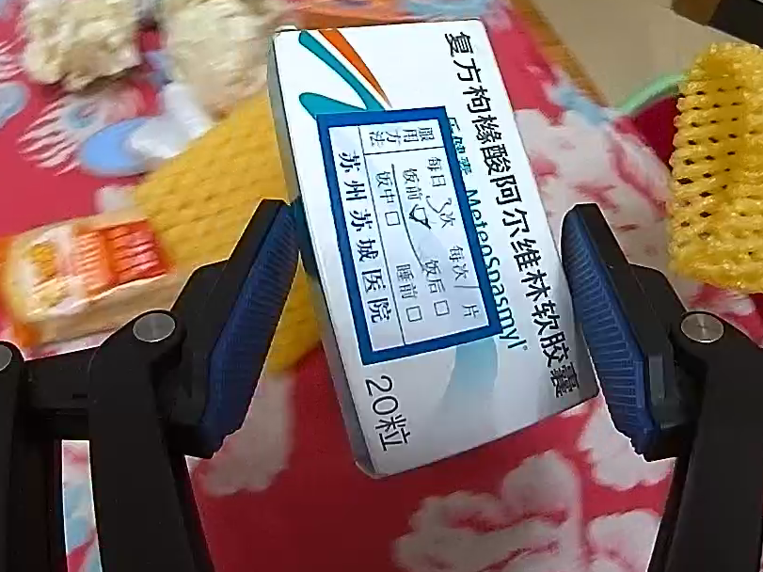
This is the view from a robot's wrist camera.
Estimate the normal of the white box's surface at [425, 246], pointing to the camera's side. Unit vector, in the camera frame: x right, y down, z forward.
[0.25, -0.09, -0.96]

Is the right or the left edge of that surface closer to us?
left

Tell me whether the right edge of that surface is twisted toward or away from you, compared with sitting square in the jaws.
away

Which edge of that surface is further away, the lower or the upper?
upper

